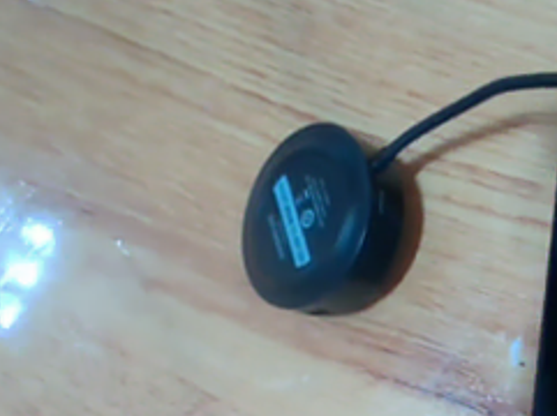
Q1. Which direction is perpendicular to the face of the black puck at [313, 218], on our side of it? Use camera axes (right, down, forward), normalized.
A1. (-0.69, -0.21, -0.70)

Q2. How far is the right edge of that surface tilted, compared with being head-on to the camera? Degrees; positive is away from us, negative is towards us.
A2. -43

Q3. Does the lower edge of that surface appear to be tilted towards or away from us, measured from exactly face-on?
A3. towards us

